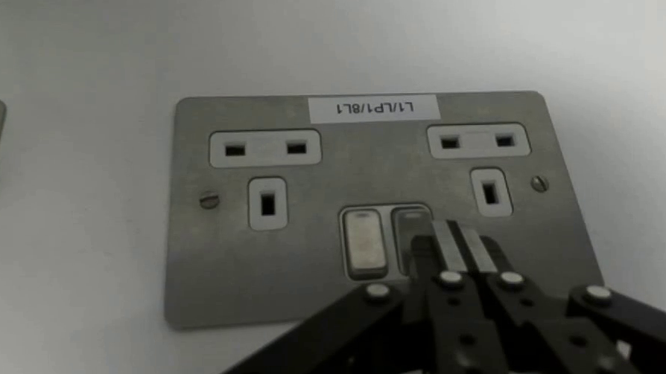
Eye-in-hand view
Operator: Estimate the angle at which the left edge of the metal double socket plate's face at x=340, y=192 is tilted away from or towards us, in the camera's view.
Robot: towards by 5°
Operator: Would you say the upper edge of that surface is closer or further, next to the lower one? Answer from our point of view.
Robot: further
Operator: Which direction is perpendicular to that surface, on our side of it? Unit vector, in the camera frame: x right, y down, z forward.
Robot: (0.07, -0.45, -0.89)
